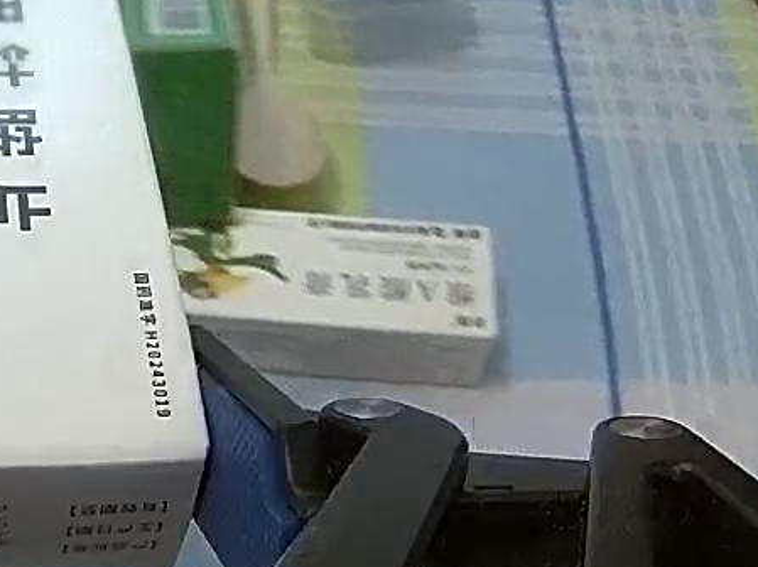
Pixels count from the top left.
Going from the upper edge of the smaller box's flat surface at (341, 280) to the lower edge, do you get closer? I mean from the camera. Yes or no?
yes
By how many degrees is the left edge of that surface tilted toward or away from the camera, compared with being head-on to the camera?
9 degrees toward
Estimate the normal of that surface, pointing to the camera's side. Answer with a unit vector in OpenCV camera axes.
(0.16, -0.56, -0.82)
